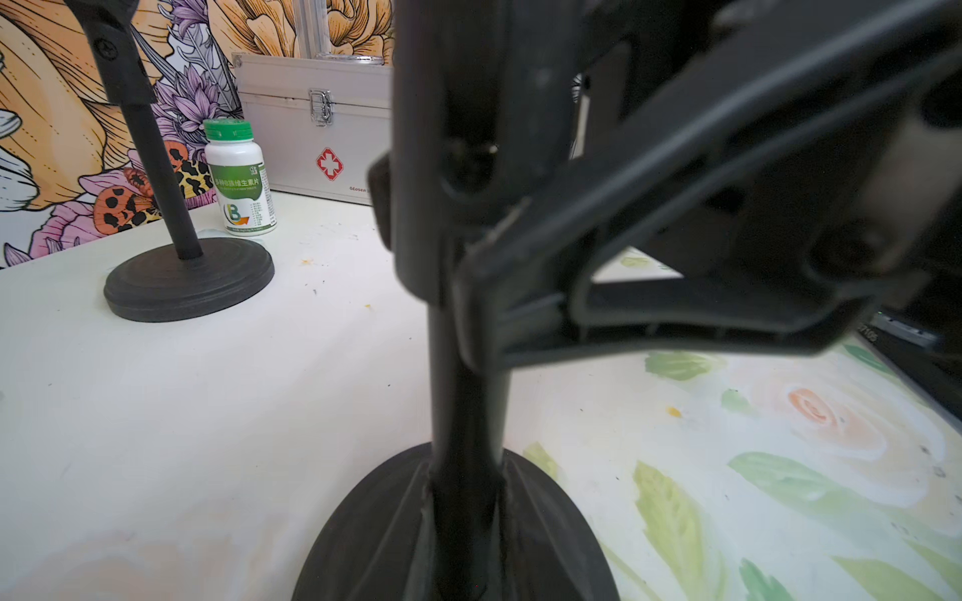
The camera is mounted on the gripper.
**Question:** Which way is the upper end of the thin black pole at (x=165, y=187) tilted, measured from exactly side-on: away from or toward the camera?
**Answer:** Toward

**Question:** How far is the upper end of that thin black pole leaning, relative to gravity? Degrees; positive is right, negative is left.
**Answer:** 0

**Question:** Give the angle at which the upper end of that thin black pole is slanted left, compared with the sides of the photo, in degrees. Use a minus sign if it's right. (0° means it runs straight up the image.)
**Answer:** 20

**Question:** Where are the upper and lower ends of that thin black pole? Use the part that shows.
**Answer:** (x=136, y=104) and (x=191, y=258)

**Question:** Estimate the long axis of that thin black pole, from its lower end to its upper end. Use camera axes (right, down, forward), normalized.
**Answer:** [0.17, -0.78, -0.60]

